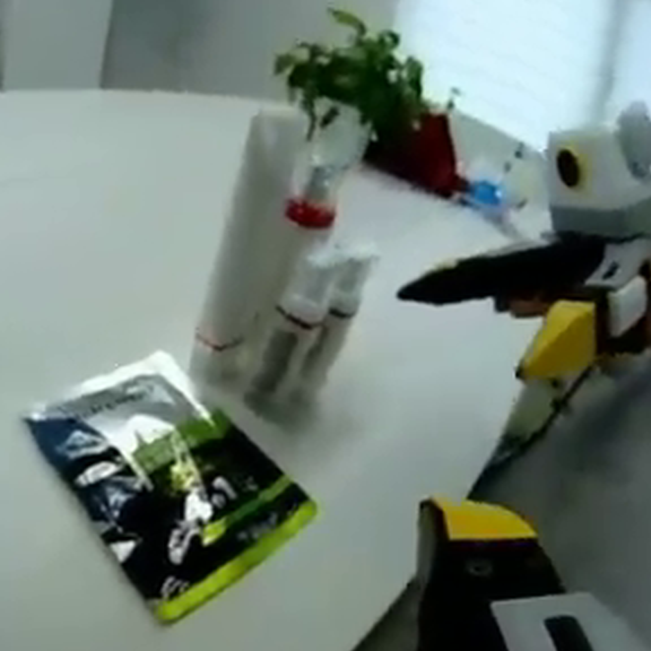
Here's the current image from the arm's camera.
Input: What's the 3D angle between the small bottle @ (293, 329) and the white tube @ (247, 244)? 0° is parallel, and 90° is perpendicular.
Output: 3°
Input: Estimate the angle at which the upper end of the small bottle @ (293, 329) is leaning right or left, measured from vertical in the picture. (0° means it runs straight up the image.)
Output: 23° right
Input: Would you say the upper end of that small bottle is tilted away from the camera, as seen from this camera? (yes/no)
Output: No
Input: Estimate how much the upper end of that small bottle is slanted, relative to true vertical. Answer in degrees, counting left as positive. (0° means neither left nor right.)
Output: -1
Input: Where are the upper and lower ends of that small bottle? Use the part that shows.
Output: (323, 253) and (259, 404)
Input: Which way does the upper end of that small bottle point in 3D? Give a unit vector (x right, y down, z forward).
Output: x=0.37, y=-0.81, z=-0.46
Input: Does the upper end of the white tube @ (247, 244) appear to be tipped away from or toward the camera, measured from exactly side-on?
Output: Toward
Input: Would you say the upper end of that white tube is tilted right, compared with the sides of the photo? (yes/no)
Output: Yes
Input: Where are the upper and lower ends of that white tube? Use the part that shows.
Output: (280, 108) and (208, 380)
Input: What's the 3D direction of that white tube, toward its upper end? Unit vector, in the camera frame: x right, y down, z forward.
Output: x=0.34, y=-0.80, z=-0.49
